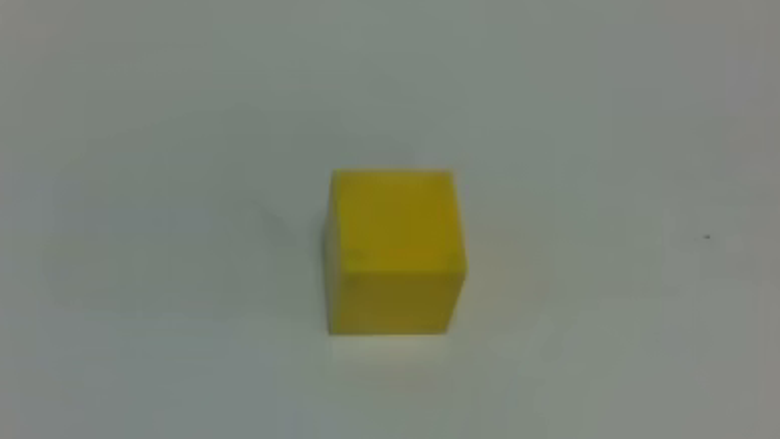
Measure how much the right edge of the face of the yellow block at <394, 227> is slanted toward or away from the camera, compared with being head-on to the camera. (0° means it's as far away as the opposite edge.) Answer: away by 7 degrees
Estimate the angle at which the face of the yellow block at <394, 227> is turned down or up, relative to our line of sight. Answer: up by 33 degrees
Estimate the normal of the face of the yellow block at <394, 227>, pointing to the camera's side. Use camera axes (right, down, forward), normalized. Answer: x=0.10, y=-0.55, z=-0.83
